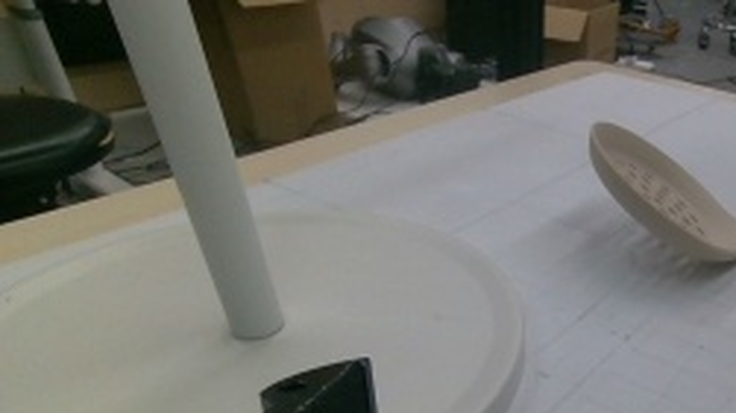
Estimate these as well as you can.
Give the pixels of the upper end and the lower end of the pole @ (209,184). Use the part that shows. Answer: (146,1) and (262,339)
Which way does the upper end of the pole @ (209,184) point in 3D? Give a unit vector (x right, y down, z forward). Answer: (-0.15, -0.93, -0.34)
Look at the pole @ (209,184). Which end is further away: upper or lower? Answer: the lower end
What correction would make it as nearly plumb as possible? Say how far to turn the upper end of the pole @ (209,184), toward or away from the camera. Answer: turn it toward the camera by 4 deg
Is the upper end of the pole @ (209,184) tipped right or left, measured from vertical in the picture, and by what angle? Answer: left by 19 deg
